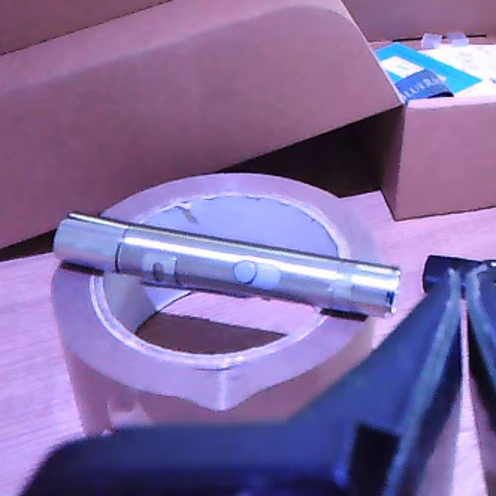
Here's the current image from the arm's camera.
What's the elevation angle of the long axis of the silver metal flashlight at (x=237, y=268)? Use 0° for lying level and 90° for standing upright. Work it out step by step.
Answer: Ends: right (x=397, y=295); left (x=54, y=237)
Axis, left to right (right, down, forward): [0.95, 0.19, -0.25]
Up: [-0.04, -0.73, -0.68]
Result: 1 degree.
